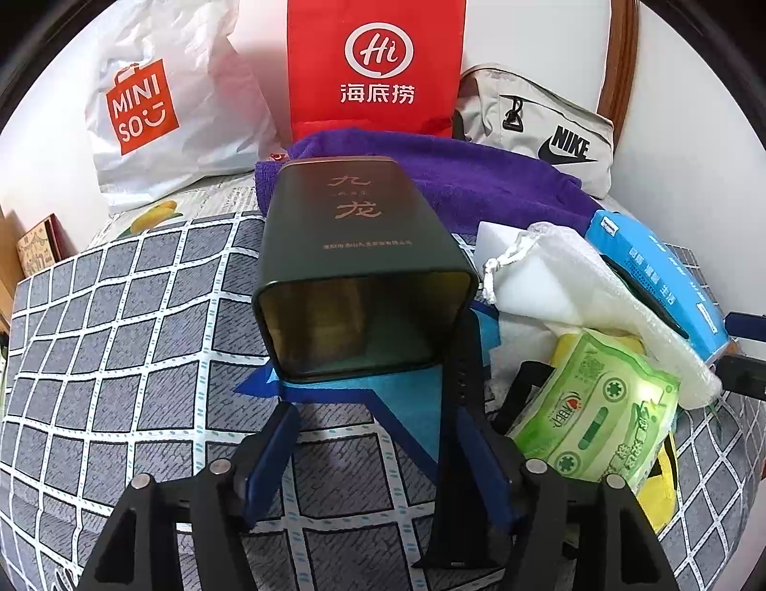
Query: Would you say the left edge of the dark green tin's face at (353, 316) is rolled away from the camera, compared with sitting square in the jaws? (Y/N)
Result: N
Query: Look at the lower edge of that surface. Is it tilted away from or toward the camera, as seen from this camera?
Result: Away
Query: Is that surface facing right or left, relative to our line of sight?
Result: Right
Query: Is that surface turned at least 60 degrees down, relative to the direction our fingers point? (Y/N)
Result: N
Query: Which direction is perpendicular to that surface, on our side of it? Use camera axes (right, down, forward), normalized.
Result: [0.19, 0.71, -0.68]
